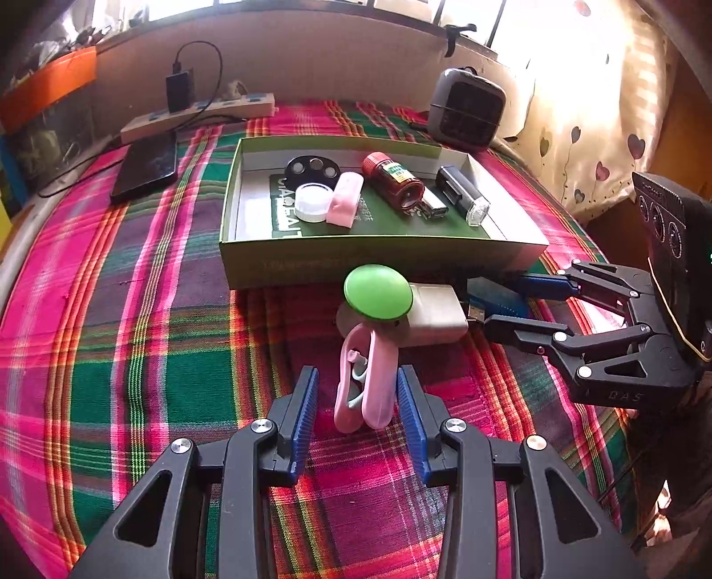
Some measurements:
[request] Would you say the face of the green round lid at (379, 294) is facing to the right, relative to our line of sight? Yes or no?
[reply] Yes
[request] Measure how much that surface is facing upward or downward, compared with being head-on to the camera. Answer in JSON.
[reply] {"direction": "up", "degrees": 36}
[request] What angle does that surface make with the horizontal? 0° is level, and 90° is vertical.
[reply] 2°
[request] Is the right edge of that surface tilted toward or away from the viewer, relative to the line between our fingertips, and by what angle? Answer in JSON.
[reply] {"direction": "away", "degrees": 9}
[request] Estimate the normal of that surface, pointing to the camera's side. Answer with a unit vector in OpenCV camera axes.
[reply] (0.16, -0.58, -0.80)
